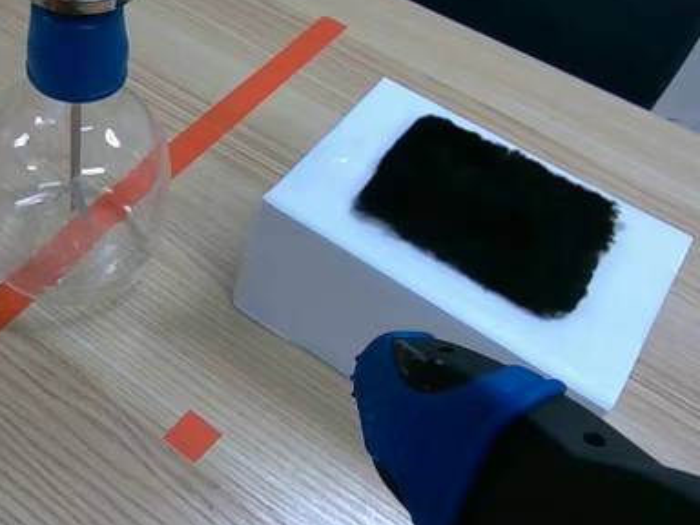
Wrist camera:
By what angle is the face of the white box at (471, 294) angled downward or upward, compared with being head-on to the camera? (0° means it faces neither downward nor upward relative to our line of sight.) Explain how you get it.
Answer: Normal (right, down, forward): [0.26, -0.58, -0.77]
Result: 36° upward
